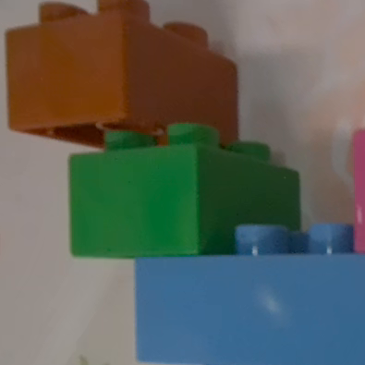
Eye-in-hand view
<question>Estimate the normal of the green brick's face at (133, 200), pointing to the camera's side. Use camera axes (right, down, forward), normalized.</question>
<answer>x=-0.71, y=-0.09, z=-0.70</answer>
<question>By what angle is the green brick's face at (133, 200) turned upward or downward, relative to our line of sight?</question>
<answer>5° upward.</answer>
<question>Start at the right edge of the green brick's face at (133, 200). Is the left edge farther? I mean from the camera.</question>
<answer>Yes.</answer>
